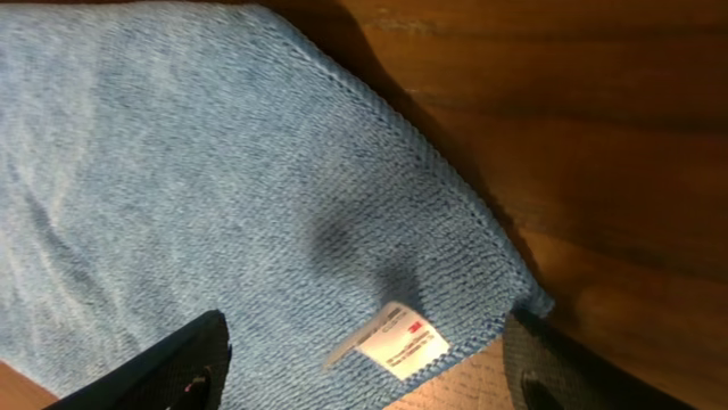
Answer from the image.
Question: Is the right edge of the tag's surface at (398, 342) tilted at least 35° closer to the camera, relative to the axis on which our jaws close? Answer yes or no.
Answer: No

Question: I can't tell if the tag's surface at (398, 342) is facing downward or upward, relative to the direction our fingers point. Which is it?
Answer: Upward

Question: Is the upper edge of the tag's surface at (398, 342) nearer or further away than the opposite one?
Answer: Nearer

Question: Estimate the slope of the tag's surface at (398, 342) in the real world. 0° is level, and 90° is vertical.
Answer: 2°

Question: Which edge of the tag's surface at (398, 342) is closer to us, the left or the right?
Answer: The right edge

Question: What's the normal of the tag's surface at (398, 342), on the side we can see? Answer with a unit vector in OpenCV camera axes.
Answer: (-0.42, 0.24, -0.87)

